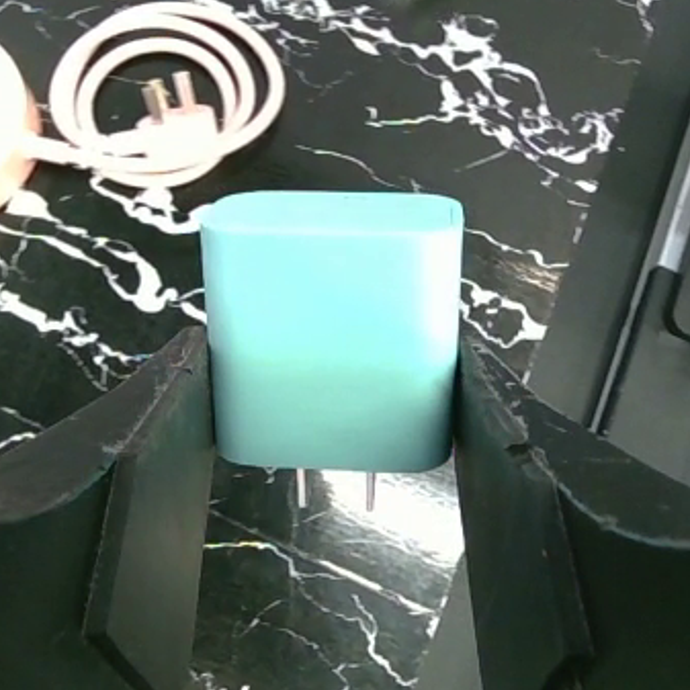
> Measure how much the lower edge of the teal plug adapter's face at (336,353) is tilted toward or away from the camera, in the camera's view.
away by 23 degrees
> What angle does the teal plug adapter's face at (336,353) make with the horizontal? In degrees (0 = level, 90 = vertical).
36 degrees
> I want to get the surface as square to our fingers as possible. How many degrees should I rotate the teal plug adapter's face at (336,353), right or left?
turn it right by 3 degrees
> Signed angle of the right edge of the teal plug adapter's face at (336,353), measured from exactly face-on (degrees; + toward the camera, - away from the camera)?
4
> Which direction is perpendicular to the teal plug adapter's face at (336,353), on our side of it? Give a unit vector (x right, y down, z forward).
x=-0.05, y=0.38, z=-0.92
